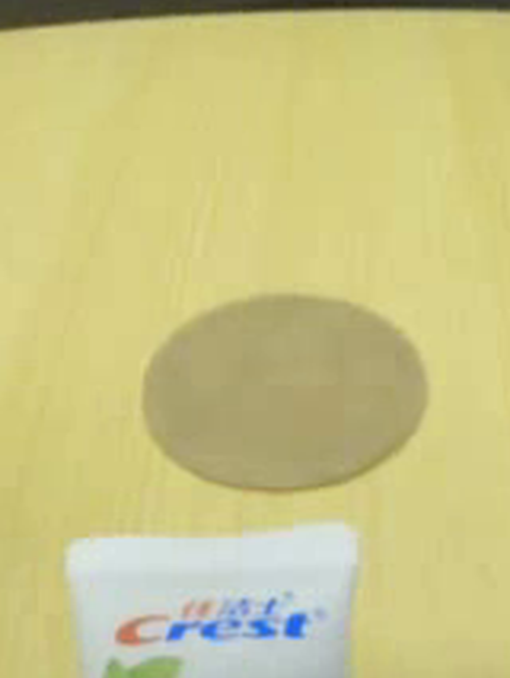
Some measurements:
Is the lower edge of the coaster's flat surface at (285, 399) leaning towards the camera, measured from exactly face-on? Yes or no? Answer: yes
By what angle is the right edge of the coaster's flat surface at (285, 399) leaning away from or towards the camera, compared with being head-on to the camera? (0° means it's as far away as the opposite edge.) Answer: towards by 4°
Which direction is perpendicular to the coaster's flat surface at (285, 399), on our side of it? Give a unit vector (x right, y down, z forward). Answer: x=-0.07, y=-0.73, z=-0.68
